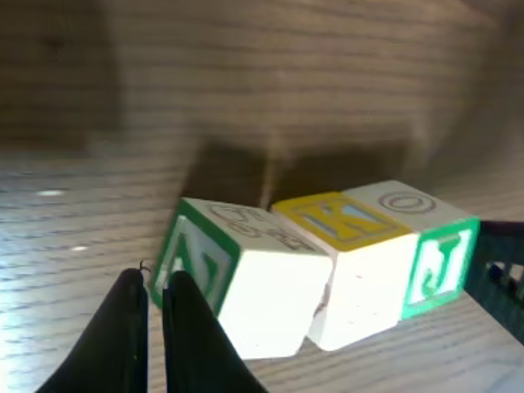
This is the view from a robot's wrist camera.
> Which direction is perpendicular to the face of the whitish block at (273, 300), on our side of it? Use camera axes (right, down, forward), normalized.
[0.54, 0.39, -0.74]
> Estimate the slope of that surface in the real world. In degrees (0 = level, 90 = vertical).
5 degrees
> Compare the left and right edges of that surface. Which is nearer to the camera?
the left edge
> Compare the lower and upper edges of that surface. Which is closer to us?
the upper edge
